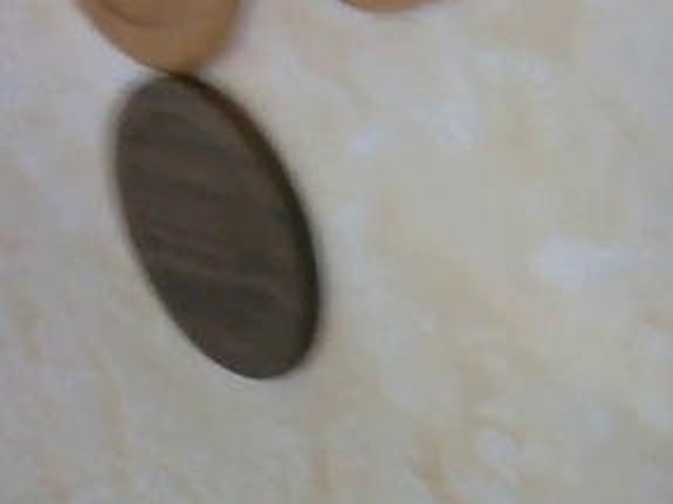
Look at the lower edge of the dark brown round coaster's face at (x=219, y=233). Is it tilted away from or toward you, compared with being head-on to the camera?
Away from me
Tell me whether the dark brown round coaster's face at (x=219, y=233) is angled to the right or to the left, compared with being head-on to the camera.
To the left
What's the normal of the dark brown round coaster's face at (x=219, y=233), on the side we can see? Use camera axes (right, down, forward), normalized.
(-0.78, 0.20, -0.59)
